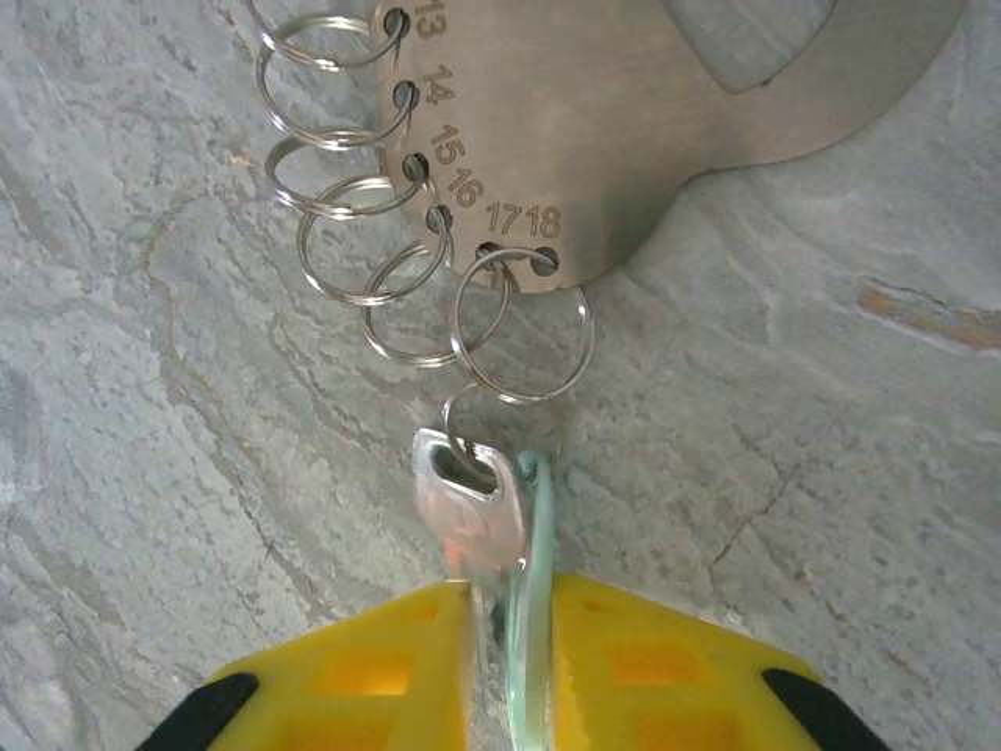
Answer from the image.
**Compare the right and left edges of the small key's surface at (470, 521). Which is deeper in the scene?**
left

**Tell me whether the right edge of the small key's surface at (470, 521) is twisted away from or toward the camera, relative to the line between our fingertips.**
toward

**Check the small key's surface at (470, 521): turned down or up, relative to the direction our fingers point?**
up

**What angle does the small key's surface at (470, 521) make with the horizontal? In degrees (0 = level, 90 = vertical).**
25°

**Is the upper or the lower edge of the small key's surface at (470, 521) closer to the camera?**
upper

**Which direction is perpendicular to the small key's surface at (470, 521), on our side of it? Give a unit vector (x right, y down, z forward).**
x=-0.64, y=0.23, z=-0.73

